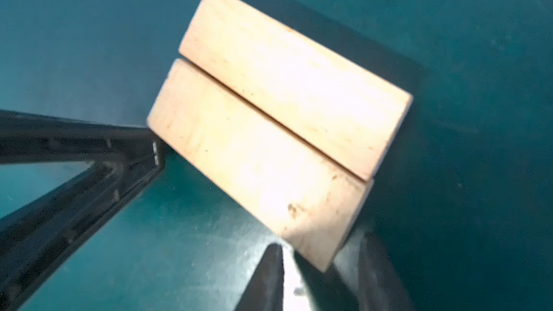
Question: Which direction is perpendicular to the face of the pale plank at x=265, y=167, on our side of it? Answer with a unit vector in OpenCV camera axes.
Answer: [-0.41, 0.03, -0.91]

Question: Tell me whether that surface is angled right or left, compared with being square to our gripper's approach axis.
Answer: left

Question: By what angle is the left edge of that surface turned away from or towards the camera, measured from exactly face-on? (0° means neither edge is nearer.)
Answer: away by 26 degrees

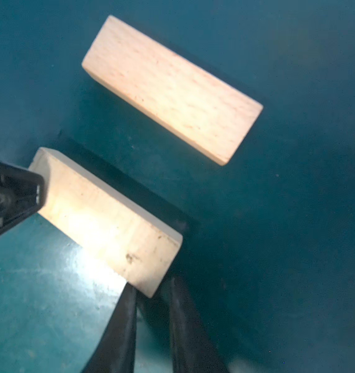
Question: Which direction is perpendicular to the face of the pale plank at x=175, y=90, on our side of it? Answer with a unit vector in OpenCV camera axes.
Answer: [-0.04, 0.01, -1.00]

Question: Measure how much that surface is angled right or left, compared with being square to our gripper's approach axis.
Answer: left by 12 degrees

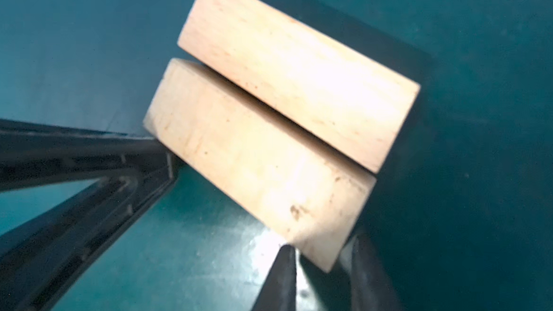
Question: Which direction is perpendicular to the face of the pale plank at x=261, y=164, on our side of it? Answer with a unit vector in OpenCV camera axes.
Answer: [-0.41, 0.13, -0.90]

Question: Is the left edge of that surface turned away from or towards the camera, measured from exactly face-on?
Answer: away

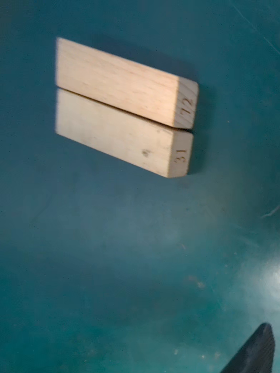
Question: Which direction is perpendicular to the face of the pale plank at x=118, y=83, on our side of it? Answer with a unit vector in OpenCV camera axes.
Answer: [-0.76, 0.15, -0.63]

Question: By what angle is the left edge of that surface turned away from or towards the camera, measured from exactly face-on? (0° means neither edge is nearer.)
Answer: away by 52 degrees

